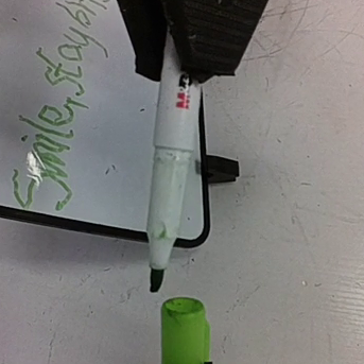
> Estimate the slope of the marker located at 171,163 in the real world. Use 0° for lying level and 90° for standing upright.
27°
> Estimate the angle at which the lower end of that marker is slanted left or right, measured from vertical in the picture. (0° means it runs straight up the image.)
6° left
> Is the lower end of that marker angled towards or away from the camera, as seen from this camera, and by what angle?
5° away
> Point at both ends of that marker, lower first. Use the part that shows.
158,291 and 185,36
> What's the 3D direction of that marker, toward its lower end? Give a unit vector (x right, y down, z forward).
x=-0.11, y=0.99, z=0.12
